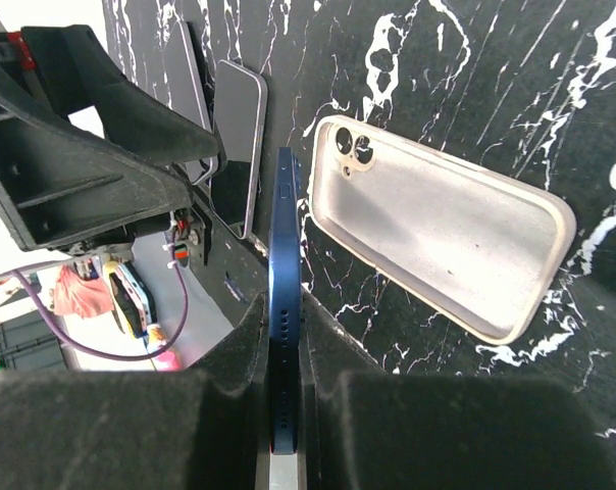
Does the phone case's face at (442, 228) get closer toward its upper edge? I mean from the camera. yes
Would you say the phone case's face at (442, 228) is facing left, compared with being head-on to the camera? yes
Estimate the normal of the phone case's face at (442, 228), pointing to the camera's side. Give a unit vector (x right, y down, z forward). (-0.79, 0.26, -0.55)
